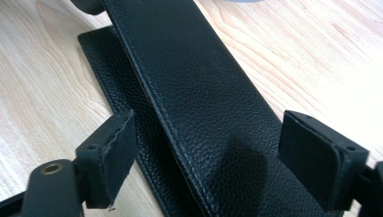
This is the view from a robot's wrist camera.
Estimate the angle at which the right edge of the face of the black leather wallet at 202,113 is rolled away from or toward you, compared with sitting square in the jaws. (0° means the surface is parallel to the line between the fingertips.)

away by 17°

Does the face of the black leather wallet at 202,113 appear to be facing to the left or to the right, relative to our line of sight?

right

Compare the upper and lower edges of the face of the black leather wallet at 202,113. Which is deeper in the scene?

upper

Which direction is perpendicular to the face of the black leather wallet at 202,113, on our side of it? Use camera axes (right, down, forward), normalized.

x=0.30, y=-0.42, z=-0.86

